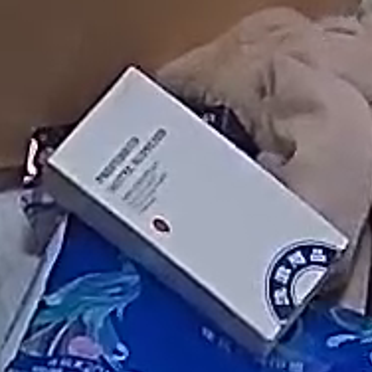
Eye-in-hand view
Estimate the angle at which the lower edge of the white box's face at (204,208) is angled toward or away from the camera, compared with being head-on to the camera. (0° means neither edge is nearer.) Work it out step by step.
Normal (right, down, forward): [0.17, -0.43, -0.89]
Result: Toward the camera by 25 degrees
